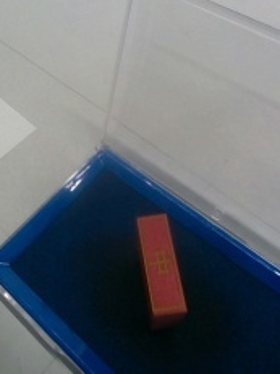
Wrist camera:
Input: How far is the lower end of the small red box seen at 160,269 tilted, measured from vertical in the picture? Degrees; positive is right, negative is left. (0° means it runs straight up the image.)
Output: 10
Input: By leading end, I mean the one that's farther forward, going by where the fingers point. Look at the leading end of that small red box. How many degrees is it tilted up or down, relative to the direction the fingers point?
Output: 44 deg up
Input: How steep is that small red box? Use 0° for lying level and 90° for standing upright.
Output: 1 deg
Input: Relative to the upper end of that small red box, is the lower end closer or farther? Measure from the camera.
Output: Closer
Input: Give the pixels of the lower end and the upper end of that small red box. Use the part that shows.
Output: 171,327 and 151,215
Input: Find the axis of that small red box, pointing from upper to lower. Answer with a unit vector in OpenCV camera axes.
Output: (0.15, 0.89, -0.44)
